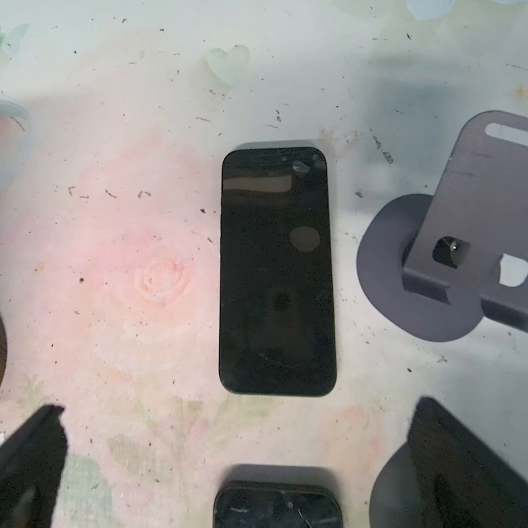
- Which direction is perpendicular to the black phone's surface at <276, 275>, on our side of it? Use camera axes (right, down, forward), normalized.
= (-0.05, -0.09, -0.99)
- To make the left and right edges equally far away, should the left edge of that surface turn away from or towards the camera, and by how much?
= Turn it towards the camera by 1 deg
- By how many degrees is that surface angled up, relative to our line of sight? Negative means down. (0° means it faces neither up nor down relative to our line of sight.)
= 4
